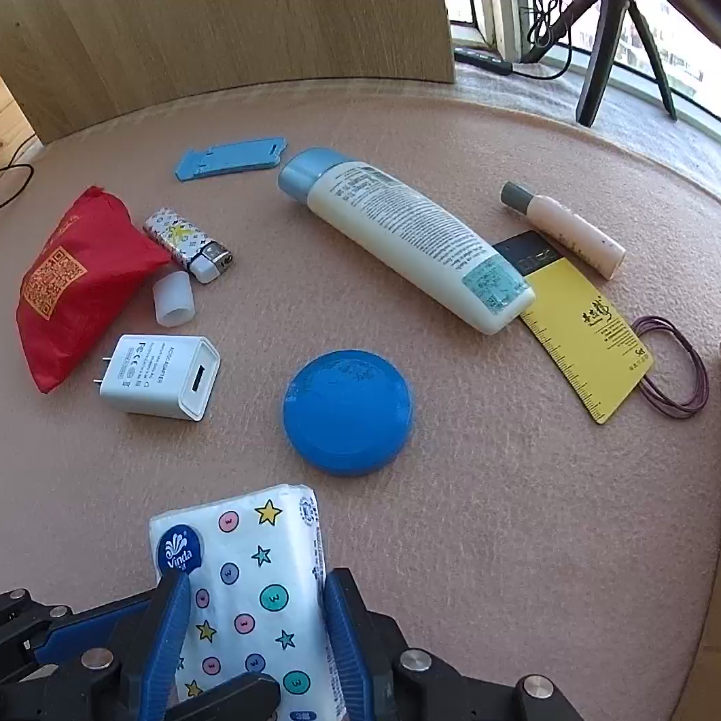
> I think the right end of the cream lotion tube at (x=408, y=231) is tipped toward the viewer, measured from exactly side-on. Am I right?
yes
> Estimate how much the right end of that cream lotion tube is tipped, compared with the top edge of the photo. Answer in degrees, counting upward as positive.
-35
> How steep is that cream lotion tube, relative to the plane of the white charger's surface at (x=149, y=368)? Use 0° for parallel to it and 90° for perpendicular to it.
3°
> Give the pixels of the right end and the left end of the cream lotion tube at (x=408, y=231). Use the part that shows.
(x=518, y=321) and (x=285, y=159)
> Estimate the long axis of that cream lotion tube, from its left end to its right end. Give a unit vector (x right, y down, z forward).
[0.66, 0.65, -0.38]
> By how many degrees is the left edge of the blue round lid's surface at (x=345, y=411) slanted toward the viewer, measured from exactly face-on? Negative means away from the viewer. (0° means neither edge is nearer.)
-9
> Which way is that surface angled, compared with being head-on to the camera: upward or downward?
up
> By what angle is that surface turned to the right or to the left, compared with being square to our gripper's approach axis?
23° left
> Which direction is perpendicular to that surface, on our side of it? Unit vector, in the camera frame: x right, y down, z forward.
[-0.12, -0.48, -0.87]
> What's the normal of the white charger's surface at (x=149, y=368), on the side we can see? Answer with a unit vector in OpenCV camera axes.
[-0.09, -0.49, -0.87]
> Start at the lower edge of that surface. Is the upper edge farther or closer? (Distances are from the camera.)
farther
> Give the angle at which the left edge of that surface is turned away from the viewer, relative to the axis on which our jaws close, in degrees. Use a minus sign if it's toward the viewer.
19
